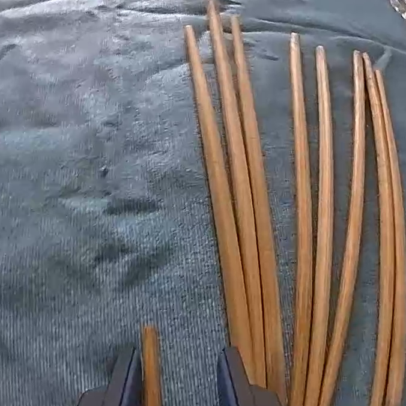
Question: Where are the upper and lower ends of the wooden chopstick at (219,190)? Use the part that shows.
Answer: (188,25) and (242,359)

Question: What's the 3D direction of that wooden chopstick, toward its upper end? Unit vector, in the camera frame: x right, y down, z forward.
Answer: x=-0.12, y=-0.88, z=0.47

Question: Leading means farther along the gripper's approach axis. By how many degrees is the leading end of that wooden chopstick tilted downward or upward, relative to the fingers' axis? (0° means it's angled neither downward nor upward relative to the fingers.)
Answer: Upward by 56°

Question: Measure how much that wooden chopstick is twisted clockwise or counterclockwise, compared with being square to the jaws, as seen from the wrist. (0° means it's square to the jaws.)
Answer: Counterclockwise by 7°

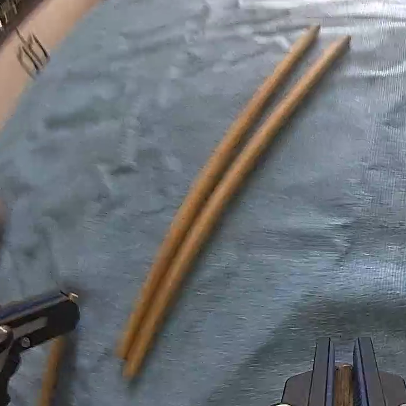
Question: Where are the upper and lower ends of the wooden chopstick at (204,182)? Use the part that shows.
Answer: (319,26) and (121,357)

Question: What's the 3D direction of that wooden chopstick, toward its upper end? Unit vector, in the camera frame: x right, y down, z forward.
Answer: x=0.48, y=-0.84, z=0.25

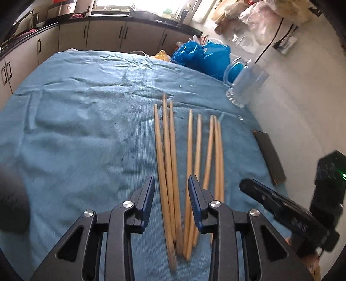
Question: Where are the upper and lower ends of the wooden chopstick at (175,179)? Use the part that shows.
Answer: (170,101) and (180,255)

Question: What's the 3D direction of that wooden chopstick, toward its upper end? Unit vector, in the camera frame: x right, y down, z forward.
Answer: x=-0.05, y=-0.81, z=0.59

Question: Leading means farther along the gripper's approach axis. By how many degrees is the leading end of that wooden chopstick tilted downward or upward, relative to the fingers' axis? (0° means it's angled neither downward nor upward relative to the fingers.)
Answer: Upward by 40°

